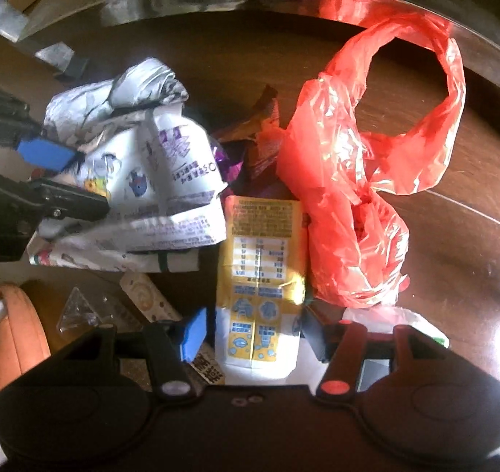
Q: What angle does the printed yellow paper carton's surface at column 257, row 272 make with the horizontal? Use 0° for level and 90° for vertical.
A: 7 degrees
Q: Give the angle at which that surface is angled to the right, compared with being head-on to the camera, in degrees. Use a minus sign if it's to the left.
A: -2
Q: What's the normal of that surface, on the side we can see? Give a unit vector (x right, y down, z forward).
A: [-0.07, -0.05, -1.00]
